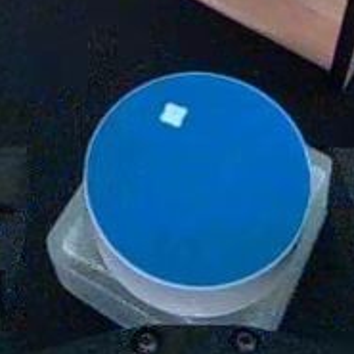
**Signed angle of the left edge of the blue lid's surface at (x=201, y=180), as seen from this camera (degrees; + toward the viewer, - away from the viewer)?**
-2

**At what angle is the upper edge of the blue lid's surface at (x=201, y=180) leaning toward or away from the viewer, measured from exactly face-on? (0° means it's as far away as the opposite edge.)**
22° away from the viewer

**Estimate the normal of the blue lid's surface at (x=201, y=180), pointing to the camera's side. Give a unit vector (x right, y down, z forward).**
(-0.06, -0.38, -0.92)

